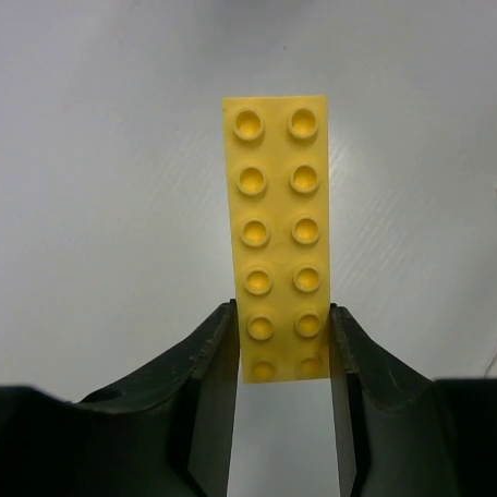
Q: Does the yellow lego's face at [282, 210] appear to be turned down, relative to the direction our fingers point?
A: no
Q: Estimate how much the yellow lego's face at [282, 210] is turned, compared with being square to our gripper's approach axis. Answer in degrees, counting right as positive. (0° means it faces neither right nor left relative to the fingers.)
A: 3
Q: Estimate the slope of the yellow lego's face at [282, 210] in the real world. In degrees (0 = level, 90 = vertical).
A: 16°
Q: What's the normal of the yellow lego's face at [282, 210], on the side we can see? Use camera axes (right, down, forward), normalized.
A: [-0.08, 0.17, -0.98]
